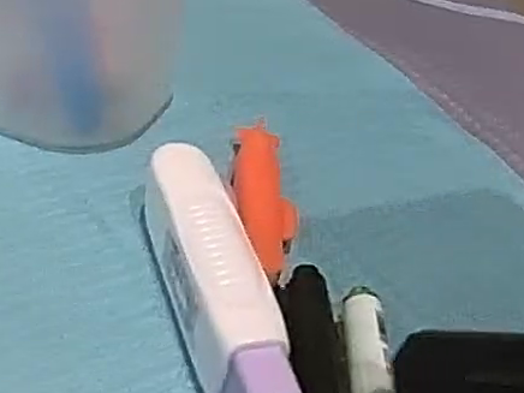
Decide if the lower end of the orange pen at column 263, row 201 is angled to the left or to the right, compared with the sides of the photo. right
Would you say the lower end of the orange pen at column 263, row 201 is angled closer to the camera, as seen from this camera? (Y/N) Y
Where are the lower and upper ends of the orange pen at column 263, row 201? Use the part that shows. column 277, row 280 and column 247, row 121
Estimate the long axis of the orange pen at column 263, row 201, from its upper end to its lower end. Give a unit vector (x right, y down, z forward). (0.12, 0.66, -0.74)
